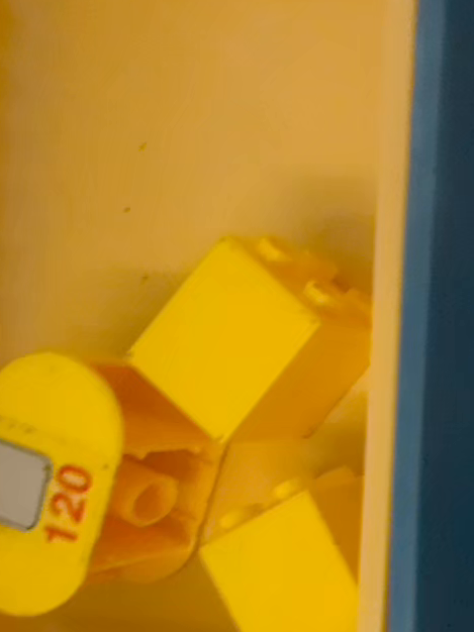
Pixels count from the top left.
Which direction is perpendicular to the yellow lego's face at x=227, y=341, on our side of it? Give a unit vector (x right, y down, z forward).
(-0.63, -0.08, -0.77)
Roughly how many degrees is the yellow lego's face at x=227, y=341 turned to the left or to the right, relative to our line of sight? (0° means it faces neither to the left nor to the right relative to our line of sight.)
left by 40°
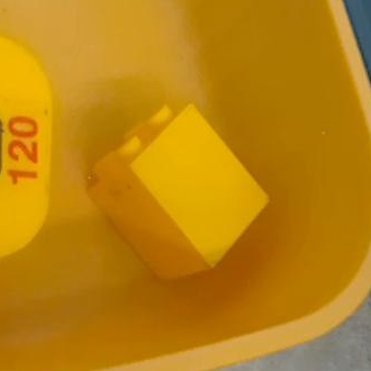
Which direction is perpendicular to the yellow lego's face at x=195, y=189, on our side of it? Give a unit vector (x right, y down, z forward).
(0.51, -0.24, -0.83)
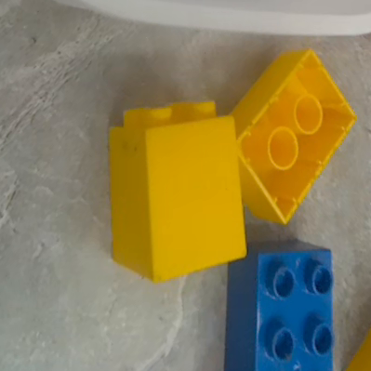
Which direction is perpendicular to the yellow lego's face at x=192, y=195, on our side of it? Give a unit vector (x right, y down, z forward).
(0.45, 0.09, -0.89)
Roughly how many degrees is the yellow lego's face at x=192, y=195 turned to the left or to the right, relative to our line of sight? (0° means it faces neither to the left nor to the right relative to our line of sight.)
right by 27°
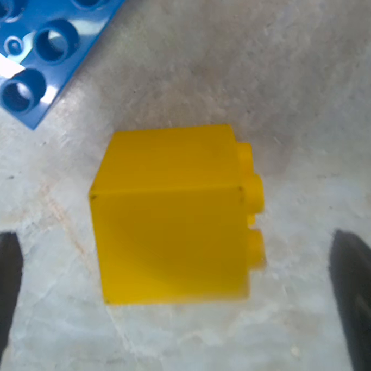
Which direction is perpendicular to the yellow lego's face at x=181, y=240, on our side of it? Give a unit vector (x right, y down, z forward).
(-0.02, 0.54, -0.84)
